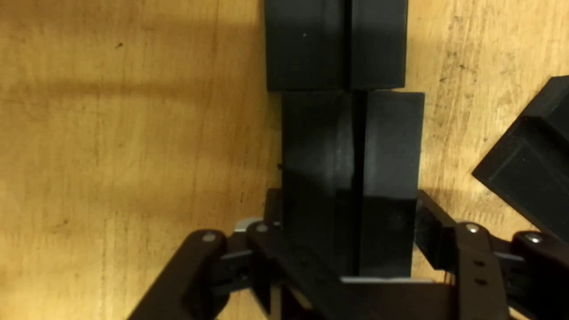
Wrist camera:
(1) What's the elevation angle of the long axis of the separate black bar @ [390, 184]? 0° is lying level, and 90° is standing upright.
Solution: 2 degrees.
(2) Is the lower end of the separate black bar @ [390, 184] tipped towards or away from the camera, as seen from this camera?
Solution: Away.
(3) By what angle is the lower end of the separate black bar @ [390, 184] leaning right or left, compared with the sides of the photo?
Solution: 3 degrees left.
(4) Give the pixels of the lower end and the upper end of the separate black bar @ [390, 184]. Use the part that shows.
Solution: [384, 279] and [396, 91]
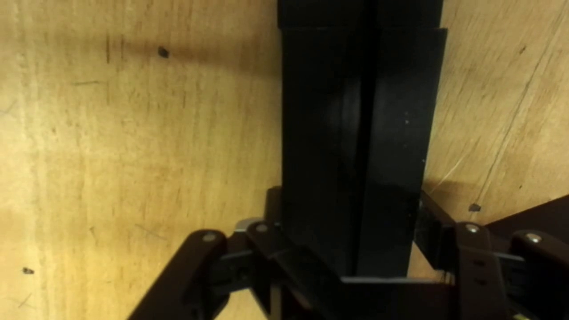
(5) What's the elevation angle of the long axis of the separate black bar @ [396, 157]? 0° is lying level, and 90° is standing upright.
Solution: 2 degrees.
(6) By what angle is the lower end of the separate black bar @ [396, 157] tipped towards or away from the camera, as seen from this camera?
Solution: 22 degrees away.
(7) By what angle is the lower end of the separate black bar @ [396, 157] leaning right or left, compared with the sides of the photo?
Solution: 6 degrees left.
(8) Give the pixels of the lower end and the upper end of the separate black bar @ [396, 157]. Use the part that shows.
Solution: [382, 280] and [410, 28]
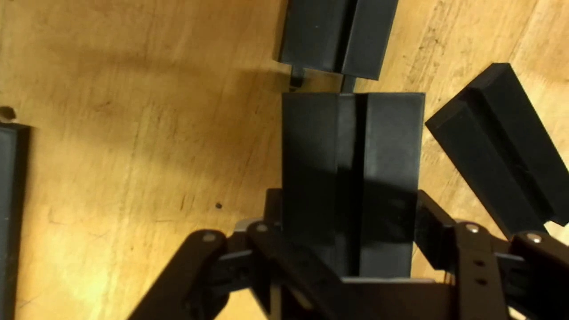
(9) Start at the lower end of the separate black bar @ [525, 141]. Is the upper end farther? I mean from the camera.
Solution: No.
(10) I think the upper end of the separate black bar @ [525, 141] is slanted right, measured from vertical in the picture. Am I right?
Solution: No.
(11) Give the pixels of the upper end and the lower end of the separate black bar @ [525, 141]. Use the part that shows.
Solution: [491, 64] and [562, 225]
